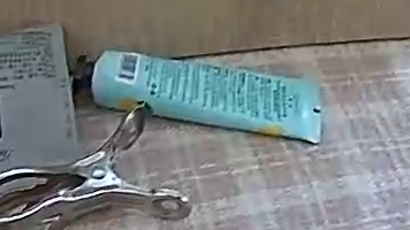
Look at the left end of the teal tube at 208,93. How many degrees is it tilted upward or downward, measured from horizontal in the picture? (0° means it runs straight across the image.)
Upward by 9°.
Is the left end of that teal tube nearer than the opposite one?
Yes.
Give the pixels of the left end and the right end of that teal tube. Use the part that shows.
90,75 and 326,113
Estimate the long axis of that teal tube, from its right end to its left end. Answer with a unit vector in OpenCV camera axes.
[-0.97, -0.15, -0.21]
